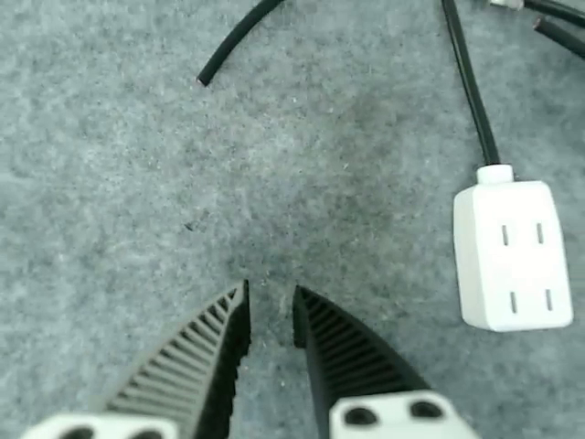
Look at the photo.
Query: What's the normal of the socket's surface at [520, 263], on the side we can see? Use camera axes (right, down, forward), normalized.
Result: (-0.02, -0.13, -0.99)
